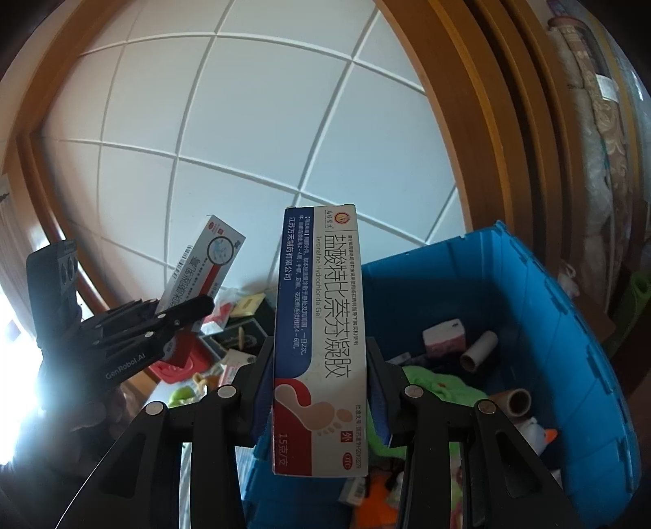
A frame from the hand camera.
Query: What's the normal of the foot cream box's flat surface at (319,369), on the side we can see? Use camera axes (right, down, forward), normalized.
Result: [-0.05, -0.44, -0.90]
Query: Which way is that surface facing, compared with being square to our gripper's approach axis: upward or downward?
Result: up
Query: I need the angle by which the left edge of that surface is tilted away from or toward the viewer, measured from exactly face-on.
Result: 4° away
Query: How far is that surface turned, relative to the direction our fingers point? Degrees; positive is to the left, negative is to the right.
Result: 5
